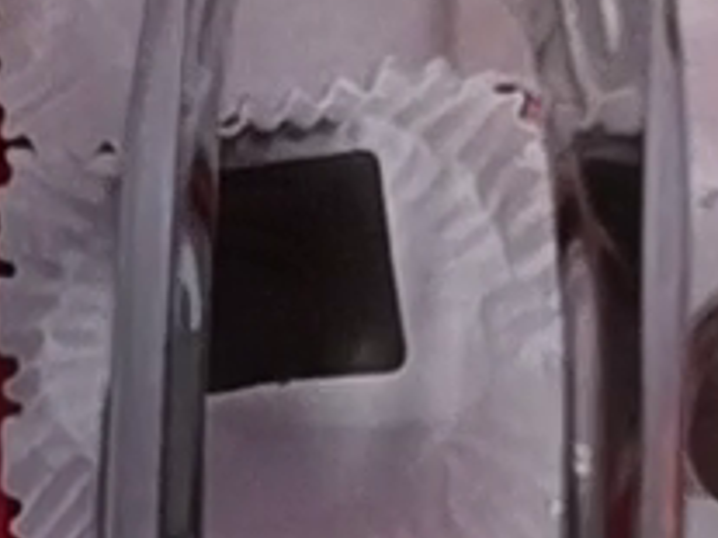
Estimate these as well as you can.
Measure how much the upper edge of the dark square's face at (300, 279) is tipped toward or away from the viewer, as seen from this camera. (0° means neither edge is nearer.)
Toward by 4°.
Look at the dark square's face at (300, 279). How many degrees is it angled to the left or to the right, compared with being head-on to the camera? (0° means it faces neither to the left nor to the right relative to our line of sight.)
Right by 6°.
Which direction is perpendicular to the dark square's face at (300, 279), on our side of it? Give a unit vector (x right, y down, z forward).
(0.15, 0.06, -0.99)
